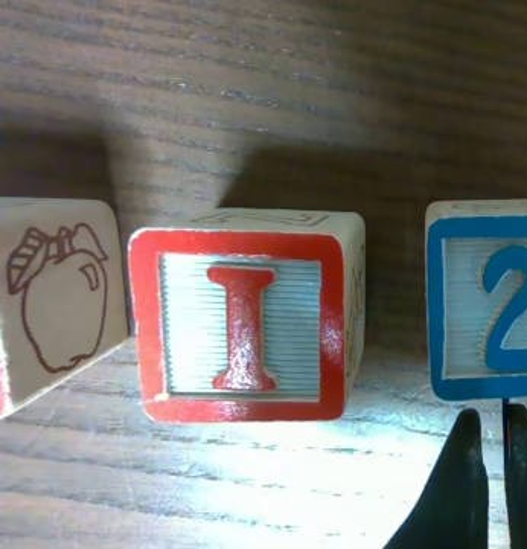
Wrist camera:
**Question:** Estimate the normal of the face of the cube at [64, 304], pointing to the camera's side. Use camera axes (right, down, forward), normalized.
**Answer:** [0.96, 0.01, -0.29]

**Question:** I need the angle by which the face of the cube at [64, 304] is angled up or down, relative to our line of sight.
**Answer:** down by 3°

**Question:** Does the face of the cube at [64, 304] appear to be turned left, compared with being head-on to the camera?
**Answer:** no

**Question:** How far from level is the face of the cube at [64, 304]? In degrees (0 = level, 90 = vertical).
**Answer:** 90°

